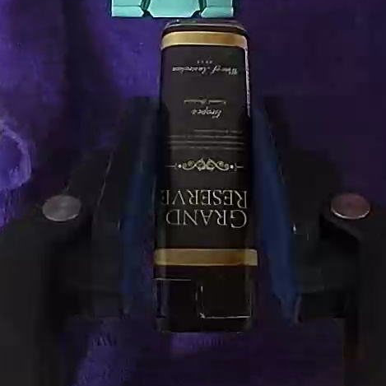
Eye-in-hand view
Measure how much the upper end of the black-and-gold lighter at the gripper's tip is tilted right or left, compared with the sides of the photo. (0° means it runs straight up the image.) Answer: 0 degrees
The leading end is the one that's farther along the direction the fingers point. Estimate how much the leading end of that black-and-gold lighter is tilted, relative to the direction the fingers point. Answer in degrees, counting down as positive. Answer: -42
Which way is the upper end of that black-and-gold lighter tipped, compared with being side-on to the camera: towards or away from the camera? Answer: Away
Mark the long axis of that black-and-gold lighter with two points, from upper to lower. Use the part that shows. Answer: (x=207, y=21) and (x=206, y=332)
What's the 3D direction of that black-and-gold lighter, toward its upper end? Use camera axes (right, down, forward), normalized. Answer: x=0.01, y=-0.99, z=0.15
